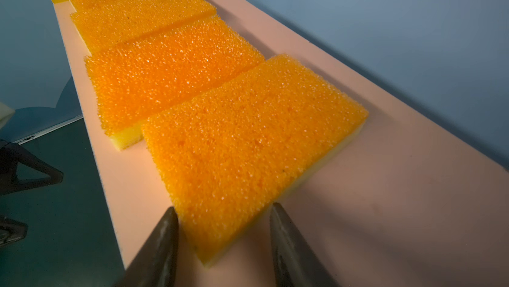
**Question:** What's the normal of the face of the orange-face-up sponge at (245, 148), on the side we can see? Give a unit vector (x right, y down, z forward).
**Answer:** x=0.17, y=-0.49, z=-0.85

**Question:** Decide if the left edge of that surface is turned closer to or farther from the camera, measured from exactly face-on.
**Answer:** closer

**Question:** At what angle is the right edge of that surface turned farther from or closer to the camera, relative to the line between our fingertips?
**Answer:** farther by 2°

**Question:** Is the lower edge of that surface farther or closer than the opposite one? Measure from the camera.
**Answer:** closer

